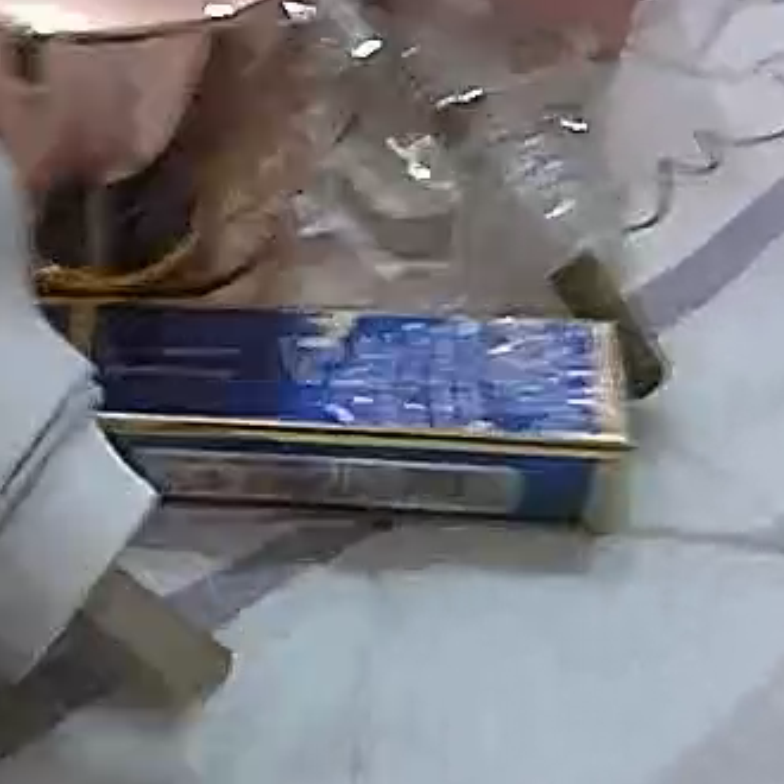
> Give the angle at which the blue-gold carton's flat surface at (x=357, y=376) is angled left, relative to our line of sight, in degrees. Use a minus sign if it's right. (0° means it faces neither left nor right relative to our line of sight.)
-7
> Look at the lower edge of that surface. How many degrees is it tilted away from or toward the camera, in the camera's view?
Toward by 42 degrees
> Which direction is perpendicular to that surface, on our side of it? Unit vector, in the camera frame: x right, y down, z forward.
[0.10, -0.66, -0.75]
